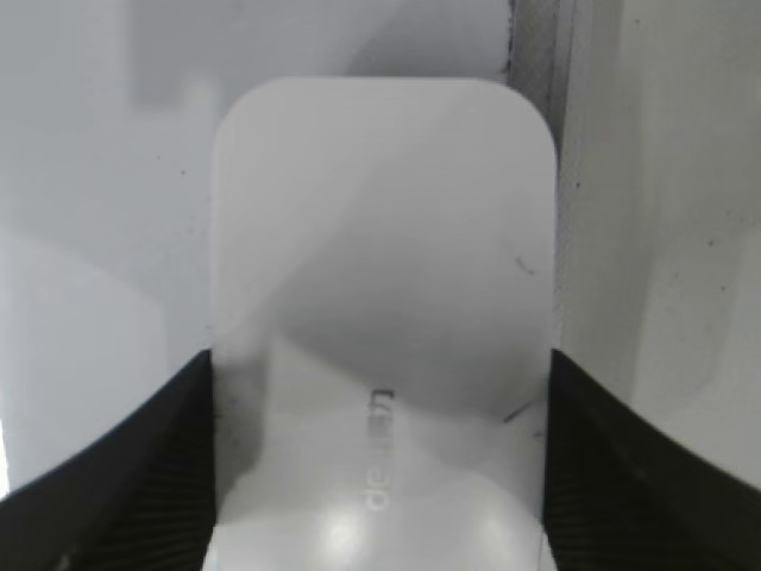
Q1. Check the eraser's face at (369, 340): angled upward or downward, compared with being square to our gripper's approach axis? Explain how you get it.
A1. Normal (right, down, forward): [-0.01, 0.10, -0.99]
Fingers: [-0.02, -0.45, 0.89]
Result: Up.

